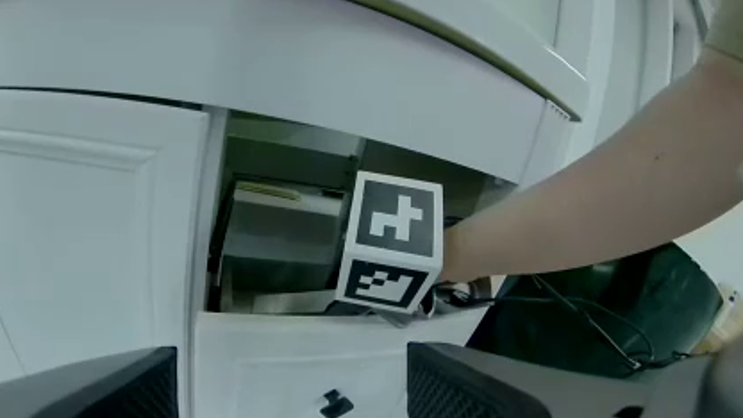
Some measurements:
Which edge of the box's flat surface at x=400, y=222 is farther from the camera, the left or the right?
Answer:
right
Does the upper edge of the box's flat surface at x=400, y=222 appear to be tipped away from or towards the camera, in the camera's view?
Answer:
away
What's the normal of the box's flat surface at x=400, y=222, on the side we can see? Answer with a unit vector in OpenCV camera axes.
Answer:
x=0.15, y=-0.46, z=-0.88
